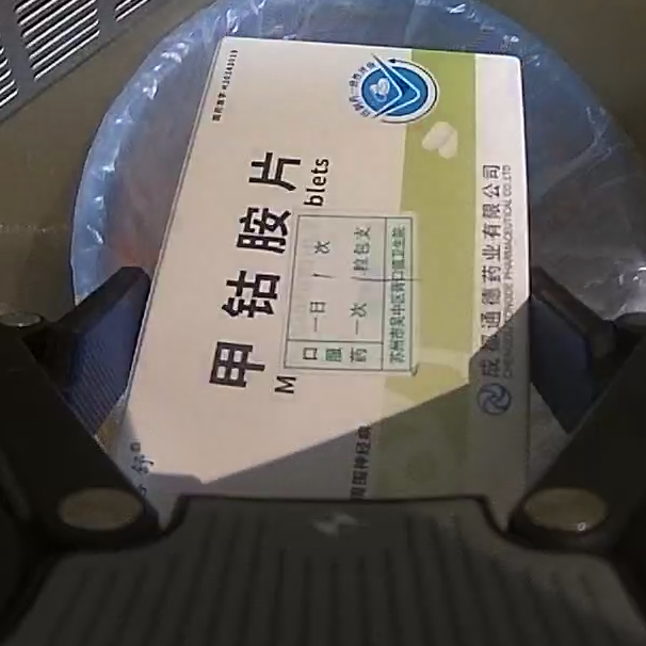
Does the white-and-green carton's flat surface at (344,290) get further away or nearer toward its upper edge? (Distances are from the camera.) Further away.
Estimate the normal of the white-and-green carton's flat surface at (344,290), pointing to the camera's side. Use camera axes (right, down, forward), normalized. (-0.01, -0.40, -0.92)
